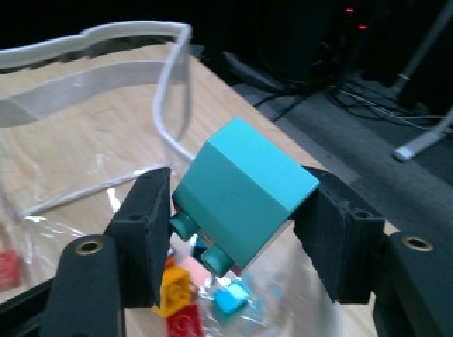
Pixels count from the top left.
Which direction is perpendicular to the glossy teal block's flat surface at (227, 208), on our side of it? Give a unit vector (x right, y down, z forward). (-0.45, 0.14, -0.88)
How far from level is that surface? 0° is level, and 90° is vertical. 62°
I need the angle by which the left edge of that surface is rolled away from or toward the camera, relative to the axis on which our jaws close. 30° away
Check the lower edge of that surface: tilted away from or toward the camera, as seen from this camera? away
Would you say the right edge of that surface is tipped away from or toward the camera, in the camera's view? toward
